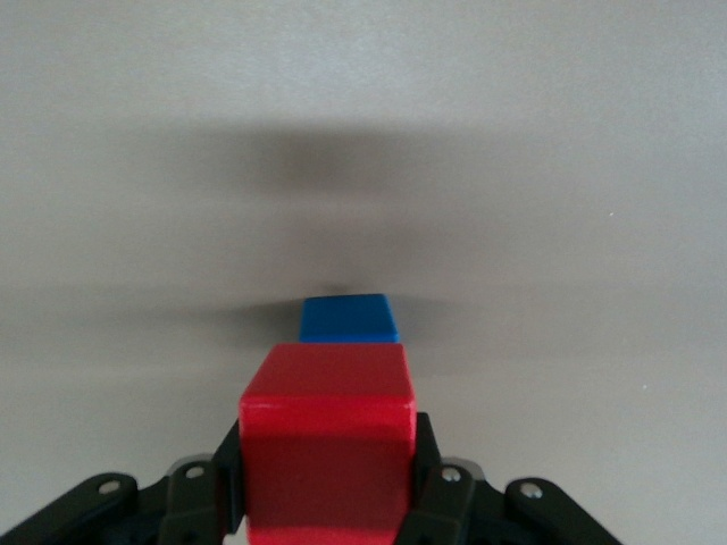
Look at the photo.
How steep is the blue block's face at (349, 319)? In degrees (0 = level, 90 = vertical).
88°
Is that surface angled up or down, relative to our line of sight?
up
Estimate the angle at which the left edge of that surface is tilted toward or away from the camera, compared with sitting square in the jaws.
0°
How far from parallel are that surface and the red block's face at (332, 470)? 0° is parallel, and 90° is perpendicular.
74°
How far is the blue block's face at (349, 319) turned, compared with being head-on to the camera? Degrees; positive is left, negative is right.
4
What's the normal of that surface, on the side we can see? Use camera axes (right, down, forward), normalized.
(-0.02, -0.92, -0.38)
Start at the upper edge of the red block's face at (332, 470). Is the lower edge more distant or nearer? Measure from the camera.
more distant
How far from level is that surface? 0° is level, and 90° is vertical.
15°
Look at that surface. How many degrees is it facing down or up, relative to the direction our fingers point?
0°
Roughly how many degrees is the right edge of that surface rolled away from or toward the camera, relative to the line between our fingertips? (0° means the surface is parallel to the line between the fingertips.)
0°
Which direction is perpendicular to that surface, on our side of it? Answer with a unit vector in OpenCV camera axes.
(0.01, 0.11, -0.99)
